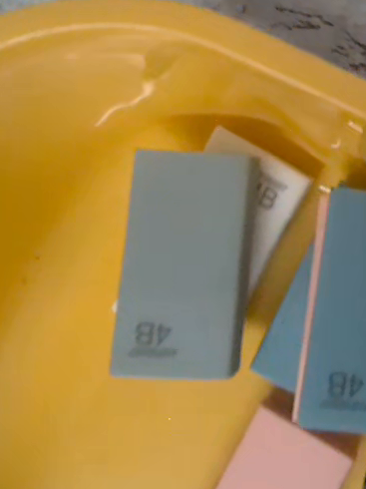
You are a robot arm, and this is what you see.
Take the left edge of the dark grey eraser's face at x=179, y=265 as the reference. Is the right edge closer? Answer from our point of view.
Yep.
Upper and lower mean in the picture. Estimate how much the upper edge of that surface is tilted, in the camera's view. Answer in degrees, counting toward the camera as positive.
3
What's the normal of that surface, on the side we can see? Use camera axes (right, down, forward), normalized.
[-0.31, 0.03, -0.95]
